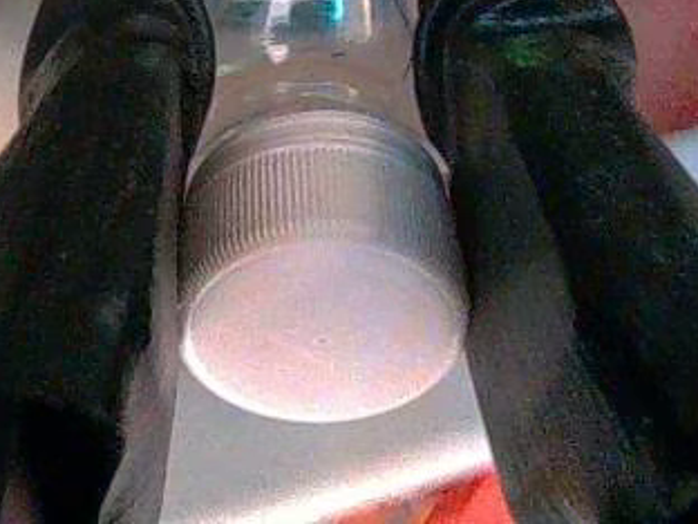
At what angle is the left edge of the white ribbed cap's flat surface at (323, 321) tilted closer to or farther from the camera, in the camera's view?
0°
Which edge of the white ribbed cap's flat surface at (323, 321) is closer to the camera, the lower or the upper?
upper
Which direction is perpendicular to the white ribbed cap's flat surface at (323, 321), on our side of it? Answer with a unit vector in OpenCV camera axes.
(0.02, 0.68, -0.74)
